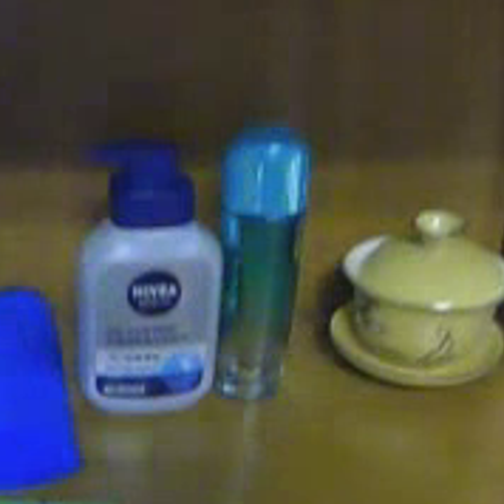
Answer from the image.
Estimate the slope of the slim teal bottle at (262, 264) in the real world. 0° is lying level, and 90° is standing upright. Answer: 88°
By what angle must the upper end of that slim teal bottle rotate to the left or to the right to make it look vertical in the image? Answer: Turn it left by 4°
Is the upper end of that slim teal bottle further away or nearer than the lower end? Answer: Nearer
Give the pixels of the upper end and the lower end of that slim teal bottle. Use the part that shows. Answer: (267, 128) and (250, 401)
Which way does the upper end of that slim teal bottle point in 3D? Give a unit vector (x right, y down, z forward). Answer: [0.04, -0.88, -0.47]
